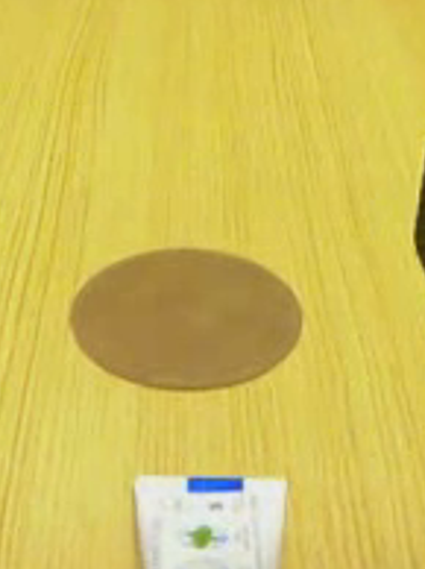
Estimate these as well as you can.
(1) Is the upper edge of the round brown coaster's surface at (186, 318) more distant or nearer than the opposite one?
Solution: More distant
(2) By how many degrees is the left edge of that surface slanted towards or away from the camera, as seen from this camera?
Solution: 1 degree towards
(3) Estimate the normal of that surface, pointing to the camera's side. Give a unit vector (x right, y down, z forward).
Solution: [0.03, -0.64, -0.77]
